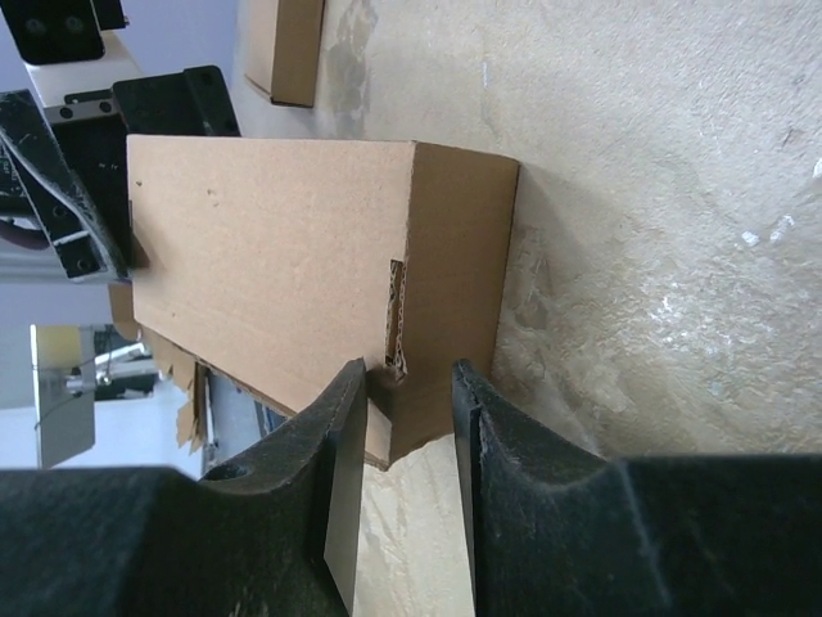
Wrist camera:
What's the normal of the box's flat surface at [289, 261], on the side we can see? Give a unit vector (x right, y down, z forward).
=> x=-0.68, y=0.12, z=-0.73
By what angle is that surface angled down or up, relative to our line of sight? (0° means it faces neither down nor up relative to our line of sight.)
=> down by 6 degrees
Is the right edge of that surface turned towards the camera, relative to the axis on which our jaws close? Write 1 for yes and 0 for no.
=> 1
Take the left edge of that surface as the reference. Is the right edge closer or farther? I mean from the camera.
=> closer
